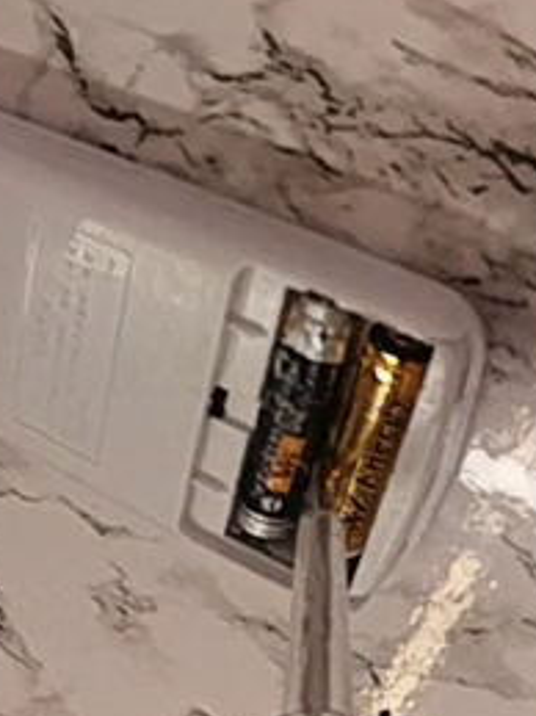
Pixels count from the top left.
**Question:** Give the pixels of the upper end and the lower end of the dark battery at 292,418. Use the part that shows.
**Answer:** 325,296 and 258,540

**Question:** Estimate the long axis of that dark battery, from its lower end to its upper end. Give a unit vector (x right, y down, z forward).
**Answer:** x=0.22, y=-0.87, z=-0.44

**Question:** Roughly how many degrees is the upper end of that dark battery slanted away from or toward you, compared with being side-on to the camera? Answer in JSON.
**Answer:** {"direction": "toward", "degrees": 30}

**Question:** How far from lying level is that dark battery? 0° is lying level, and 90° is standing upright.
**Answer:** 0 degrees

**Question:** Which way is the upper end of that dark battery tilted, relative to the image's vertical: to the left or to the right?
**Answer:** Right

